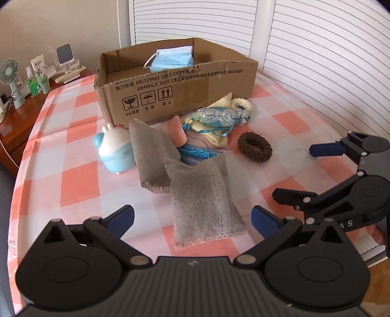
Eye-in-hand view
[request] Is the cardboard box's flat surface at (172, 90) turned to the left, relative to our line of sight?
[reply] nope
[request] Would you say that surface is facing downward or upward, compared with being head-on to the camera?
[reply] down
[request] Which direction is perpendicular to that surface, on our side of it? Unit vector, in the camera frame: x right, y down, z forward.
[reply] x=0.44, y=0.68, z=-0.59
